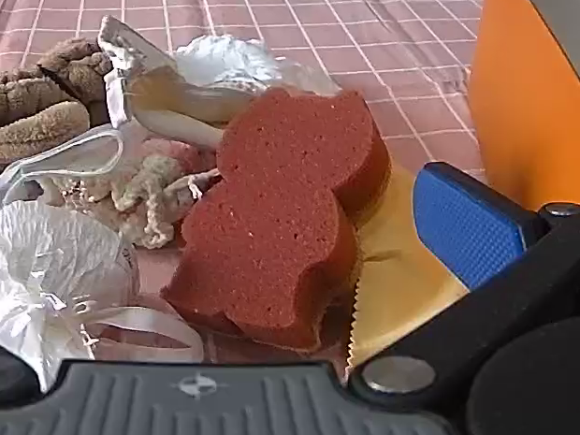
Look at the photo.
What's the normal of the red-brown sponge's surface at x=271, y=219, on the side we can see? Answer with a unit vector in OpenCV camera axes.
(-0.35, -0.49, -0.79)
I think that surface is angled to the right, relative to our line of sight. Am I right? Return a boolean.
false
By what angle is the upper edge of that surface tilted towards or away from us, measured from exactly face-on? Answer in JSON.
{"direction": "away", "degrees": 32}
